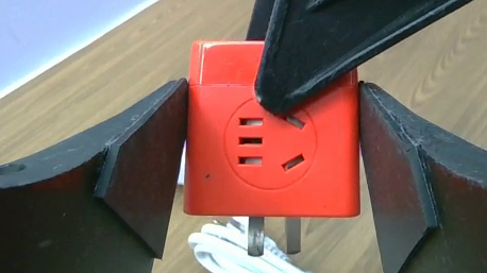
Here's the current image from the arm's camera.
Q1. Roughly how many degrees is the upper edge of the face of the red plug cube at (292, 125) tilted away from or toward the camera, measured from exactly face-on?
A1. 1° toward

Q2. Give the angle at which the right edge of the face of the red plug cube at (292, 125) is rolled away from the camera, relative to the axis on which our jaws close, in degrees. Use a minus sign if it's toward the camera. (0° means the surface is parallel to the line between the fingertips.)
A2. -1

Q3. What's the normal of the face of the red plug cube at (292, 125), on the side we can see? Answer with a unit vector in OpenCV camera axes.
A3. x=-0.13, y=0.03, z=-0.99

